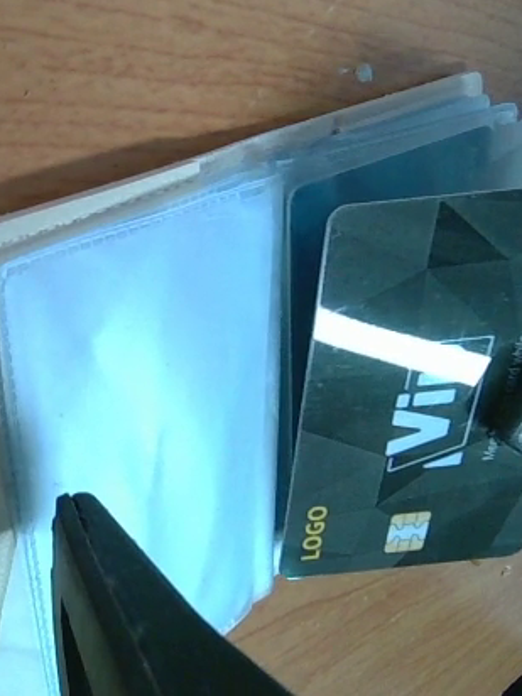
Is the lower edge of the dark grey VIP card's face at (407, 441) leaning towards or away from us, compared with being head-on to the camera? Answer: Away from us
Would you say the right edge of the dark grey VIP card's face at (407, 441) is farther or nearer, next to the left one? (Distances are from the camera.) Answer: Farther
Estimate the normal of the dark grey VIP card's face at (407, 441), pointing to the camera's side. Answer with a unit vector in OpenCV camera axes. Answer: x=0.33, y=0.49, z=-0.81
